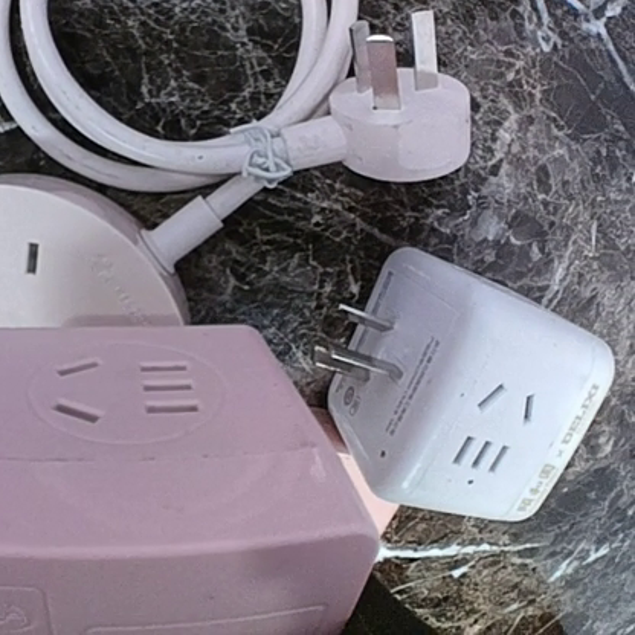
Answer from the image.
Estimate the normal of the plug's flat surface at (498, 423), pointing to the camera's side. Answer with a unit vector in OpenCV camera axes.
x=0.25, y=0.31, z=-0.92

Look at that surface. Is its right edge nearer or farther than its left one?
farther

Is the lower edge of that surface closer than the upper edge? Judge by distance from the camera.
no

